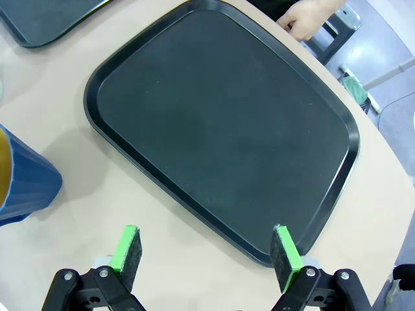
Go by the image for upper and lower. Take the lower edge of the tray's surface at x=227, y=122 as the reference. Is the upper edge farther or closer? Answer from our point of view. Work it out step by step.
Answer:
Normal (right, down, forward): [0.21, -0.18, -0.96]
Result: farther
